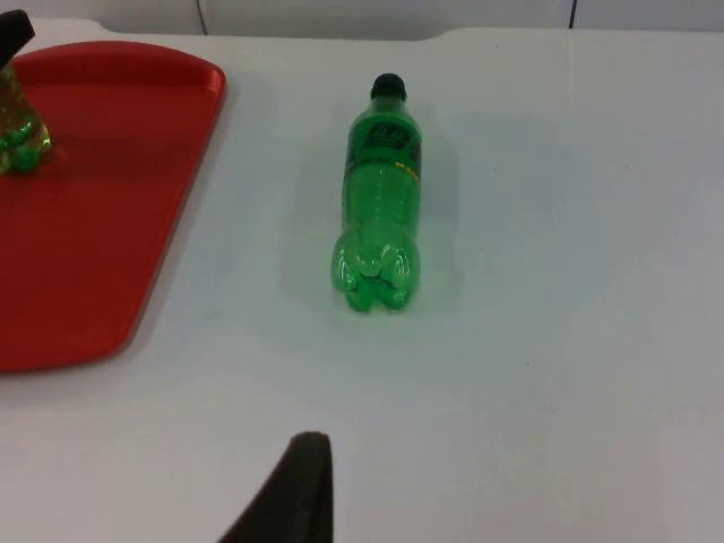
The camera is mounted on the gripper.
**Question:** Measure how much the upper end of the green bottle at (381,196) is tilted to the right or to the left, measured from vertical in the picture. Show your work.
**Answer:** Ends: upper (388,73); lower (374,311)
Result: Right by 3°

